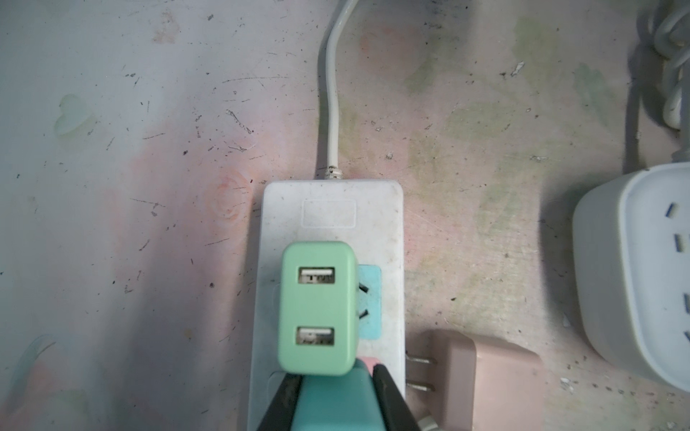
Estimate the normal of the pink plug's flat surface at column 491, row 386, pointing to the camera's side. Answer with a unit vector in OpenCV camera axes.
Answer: [-0.05, -0.19, -0.98]
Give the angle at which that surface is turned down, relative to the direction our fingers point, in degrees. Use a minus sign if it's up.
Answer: -34
